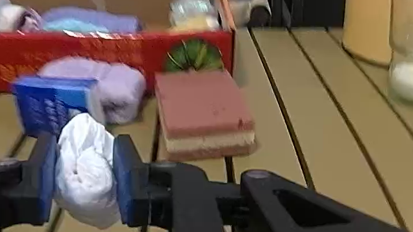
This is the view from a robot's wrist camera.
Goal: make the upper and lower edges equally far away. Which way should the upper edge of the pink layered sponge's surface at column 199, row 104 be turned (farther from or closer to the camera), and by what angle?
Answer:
Turn it closer to the camera by 60°
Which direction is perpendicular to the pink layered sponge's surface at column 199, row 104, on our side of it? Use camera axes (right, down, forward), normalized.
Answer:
x=0.02, y=-0.85, z=-0.52
